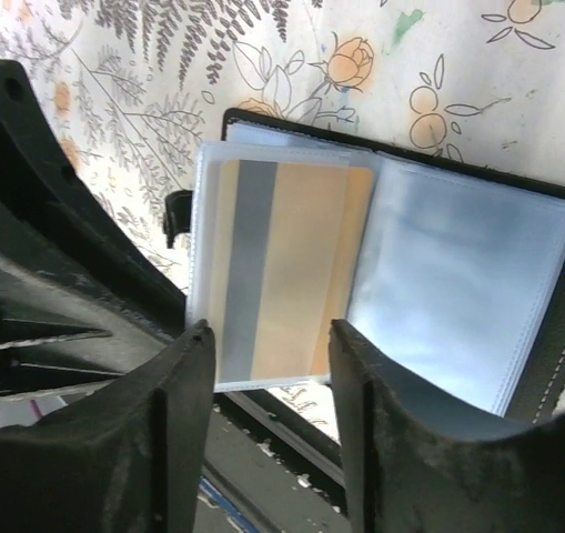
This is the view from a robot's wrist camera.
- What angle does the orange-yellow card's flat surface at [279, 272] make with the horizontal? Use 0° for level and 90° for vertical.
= 61 degrees
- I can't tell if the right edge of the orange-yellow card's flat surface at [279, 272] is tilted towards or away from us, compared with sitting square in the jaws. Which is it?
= away
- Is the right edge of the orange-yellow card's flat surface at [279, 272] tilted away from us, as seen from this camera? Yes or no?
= yes
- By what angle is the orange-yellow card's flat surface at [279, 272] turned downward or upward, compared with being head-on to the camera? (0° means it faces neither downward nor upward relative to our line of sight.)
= down by 25 degrees
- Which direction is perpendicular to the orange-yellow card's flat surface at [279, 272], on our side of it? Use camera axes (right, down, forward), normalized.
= x=0.35, y=0.39, z=-0.85
